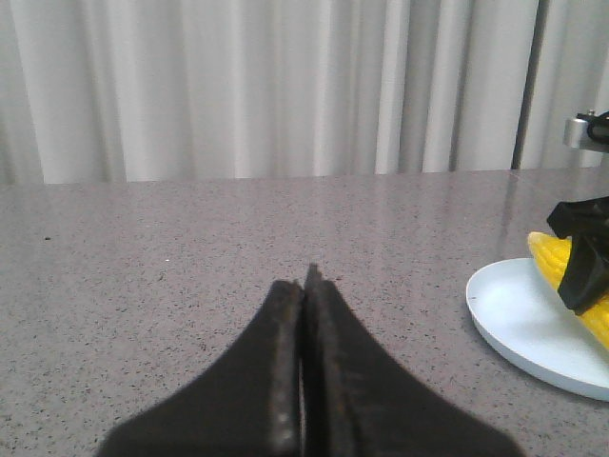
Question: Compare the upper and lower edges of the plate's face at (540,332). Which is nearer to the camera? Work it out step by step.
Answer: Normal (right, down, forward): x=0.01, y=-0.90, z=-0.44
Result: lower

